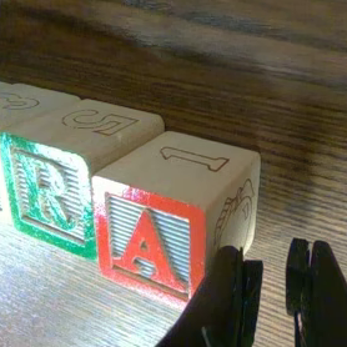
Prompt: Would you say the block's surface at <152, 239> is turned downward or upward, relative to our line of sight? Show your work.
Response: Normal (right, down, forward): x=-0.52, y=0.41, z=-0.75
Result: down

